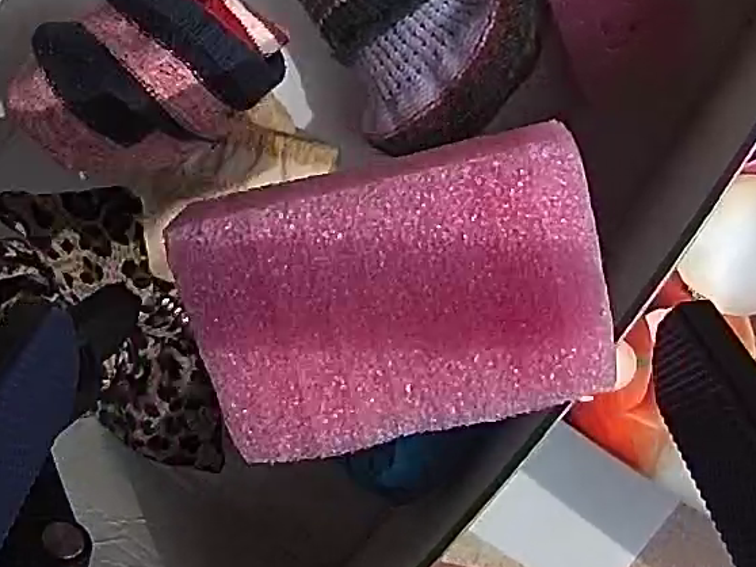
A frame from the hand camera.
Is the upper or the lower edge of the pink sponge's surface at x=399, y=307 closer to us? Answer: Upper.
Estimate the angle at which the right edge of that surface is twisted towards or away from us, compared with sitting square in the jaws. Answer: 6° towards.
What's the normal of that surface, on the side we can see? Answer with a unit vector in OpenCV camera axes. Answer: [-0.08, 0.28, -0.96]
